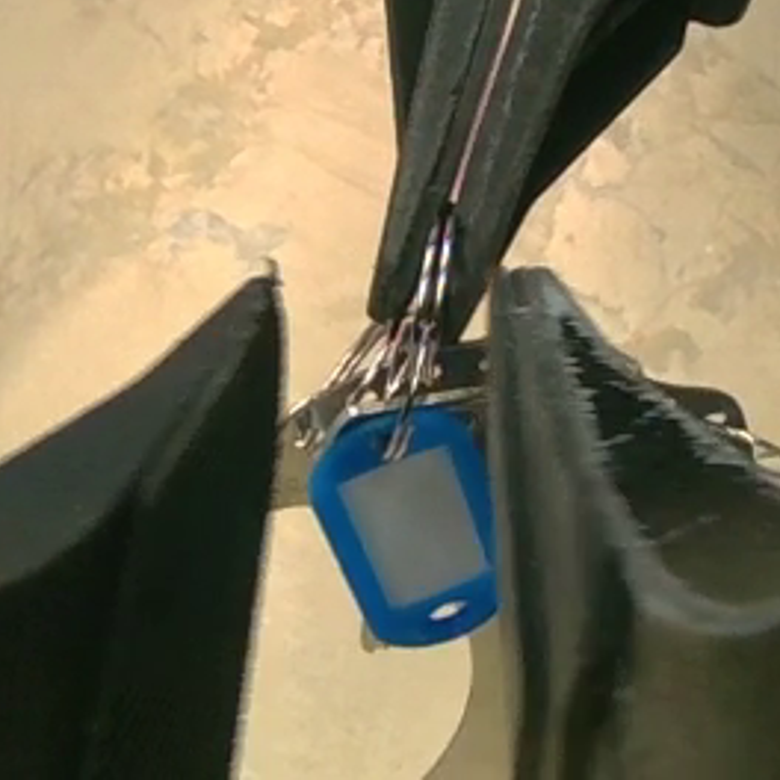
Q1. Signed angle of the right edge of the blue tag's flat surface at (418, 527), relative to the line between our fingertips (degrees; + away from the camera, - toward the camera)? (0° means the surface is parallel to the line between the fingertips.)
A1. 3

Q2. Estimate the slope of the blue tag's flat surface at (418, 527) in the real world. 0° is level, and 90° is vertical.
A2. 65 deg

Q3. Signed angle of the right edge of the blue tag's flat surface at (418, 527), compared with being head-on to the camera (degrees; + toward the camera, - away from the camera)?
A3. -2

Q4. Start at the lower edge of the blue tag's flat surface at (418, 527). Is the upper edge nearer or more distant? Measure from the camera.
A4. nearer

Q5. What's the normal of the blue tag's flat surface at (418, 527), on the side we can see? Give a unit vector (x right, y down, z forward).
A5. x=0.01, y=0.51, z=-0.86

